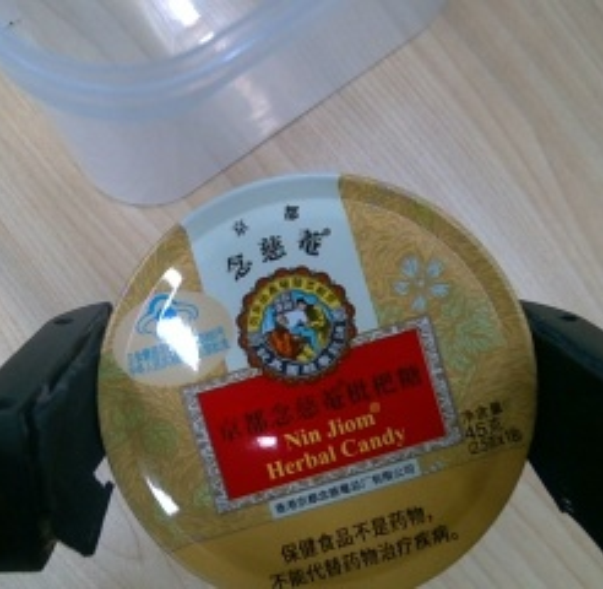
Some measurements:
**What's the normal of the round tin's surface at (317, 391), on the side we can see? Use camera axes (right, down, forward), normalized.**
(0.09, 0.01, -1.00)

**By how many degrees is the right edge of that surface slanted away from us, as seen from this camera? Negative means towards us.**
7

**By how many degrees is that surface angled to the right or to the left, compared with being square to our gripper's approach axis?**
0°

